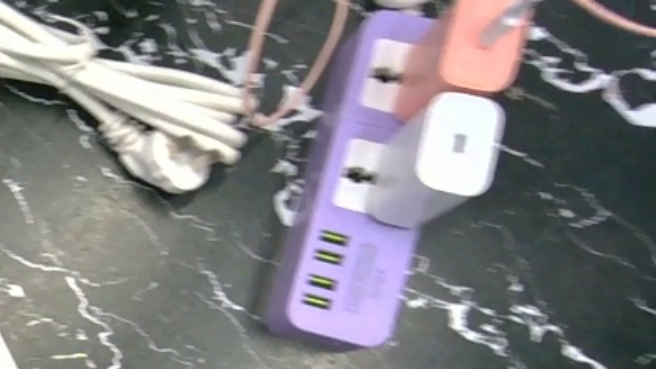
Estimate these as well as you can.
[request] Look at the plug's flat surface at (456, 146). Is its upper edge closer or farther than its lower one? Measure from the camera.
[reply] Farther.
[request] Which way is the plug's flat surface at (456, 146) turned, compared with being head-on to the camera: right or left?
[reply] Right.
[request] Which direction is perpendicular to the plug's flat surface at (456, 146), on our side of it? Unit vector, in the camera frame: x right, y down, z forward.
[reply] (0.37, -0.32, -0.87)
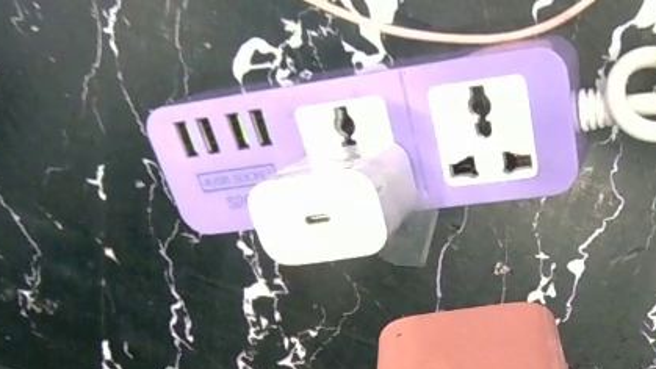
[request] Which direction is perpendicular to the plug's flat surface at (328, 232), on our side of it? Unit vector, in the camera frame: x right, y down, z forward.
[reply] (-0.36, 0.26, -0.89)
